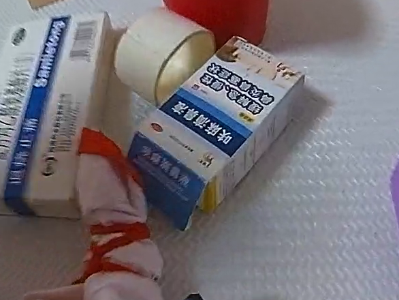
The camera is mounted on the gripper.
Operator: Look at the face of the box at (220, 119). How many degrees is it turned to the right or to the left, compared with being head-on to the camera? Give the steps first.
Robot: Normal (right, down, forward): [-0.03, -0.54, -0.84]
Result: 0 deg
